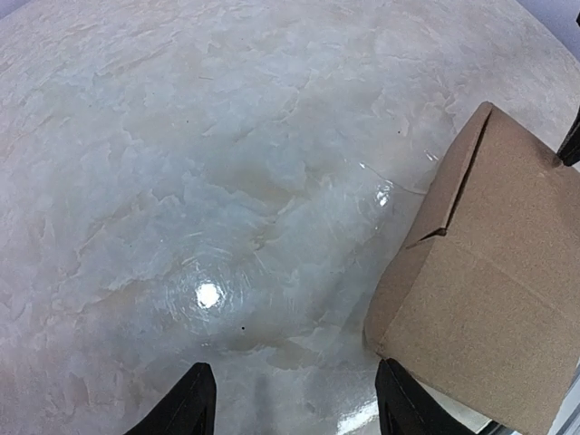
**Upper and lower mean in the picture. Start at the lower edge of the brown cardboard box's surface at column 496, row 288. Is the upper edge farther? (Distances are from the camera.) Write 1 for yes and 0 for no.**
1

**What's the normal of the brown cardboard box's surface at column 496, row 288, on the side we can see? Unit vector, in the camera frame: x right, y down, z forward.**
x=-0.04, y=-0.36, z=-0.93

